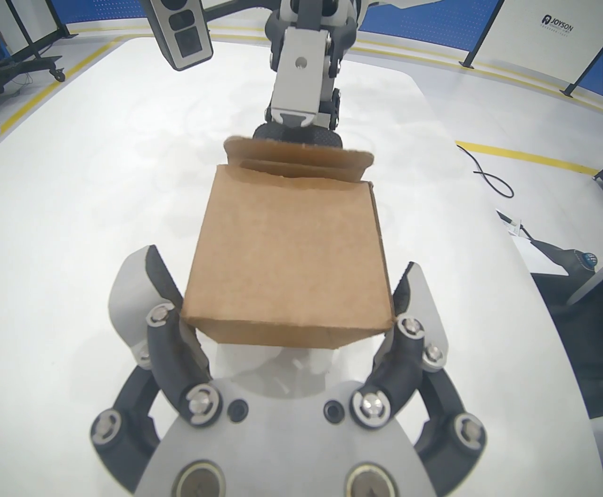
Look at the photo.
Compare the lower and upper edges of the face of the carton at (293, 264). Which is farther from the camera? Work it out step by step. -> Normal (right, down, forward): [0.15, -0.54, -0.83]
Result: Upper
